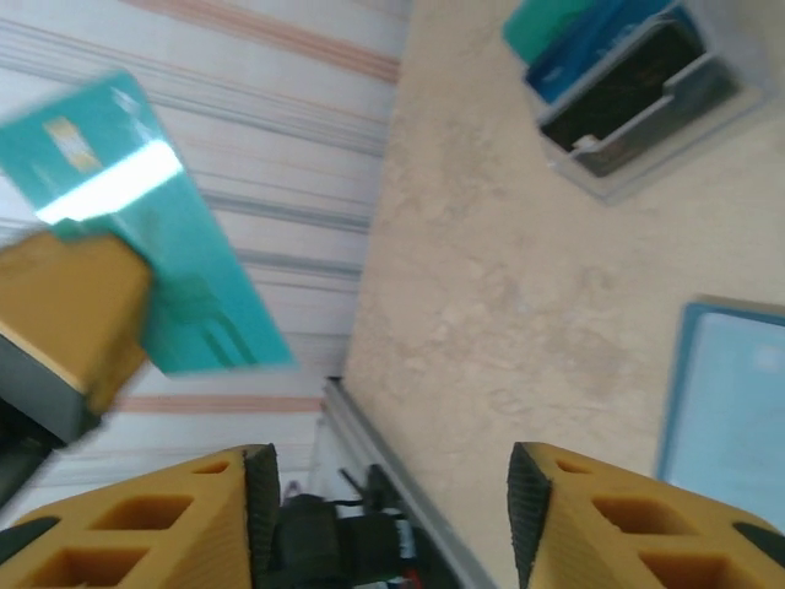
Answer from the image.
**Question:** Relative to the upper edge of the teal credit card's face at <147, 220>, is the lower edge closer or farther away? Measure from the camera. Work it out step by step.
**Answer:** Normal (right, down, forward): x=-0.19, y=0.57, z=-0.80
Result: farther away

